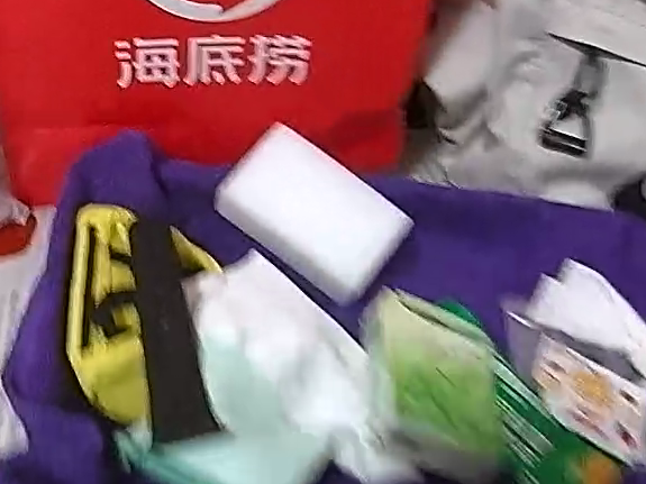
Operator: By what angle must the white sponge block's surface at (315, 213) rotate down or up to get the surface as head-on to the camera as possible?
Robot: turn it down by 17 deg
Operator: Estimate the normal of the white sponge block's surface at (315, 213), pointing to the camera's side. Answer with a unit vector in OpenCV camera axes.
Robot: x=0.16, y=-0.25, z=-0.96
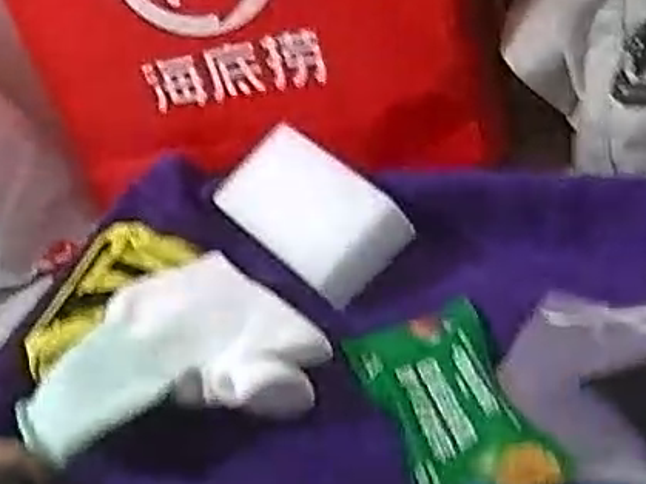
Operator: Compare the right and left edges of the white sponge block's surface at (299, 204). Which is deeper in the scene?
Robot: left
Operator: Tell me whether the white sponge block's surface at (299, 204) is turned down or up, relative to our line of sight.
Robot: up
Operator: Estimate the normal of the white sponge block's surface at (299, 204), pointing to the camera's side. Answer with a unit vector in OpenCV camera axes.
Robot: x=-0.43, y=-0.39, z=-0.81
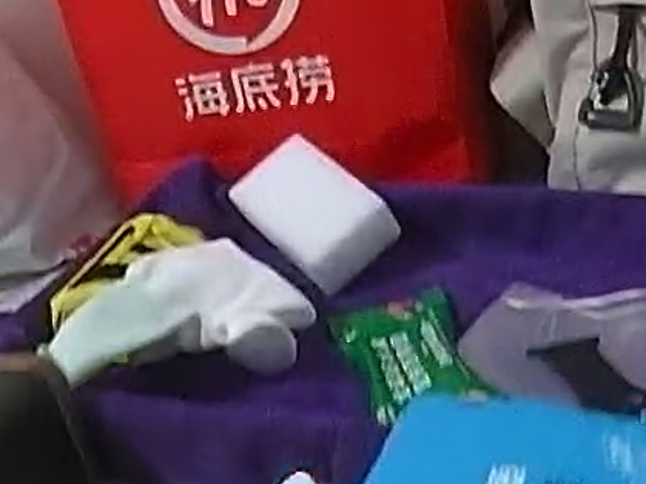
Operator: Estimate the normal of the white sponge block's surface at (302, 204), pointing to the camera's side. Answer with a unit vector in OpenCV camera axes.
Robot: x=-0.41, y=-0.48, z=-0.77
